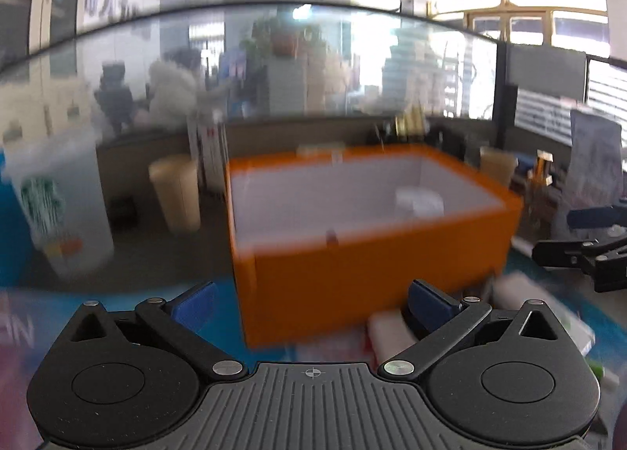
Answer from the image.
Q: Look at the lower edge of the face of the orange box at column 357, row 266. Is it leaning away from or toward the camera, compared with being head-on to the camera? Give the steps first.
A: Normal (right, down, forward): (0.26, 0.45, -0.86)
Result: away from the camera
